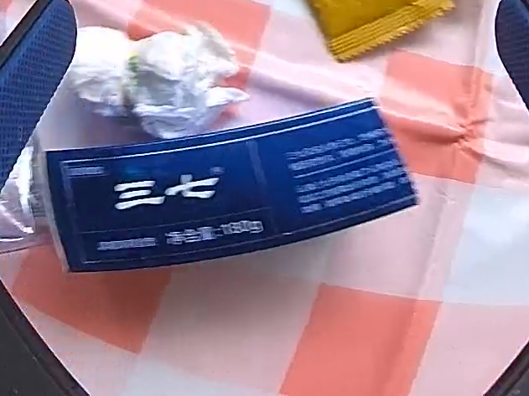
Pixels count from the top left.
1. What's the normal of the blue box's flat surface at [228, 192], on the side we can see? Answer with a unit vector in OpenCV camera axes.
x=0.09, y=0.00, z=-1.00
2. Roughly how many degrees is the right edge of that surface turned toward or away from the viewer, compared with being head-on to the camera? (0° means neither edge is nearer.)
Away by 2 degrees.
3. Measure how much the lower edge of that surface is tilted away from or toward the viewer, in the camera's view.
0 degrees.
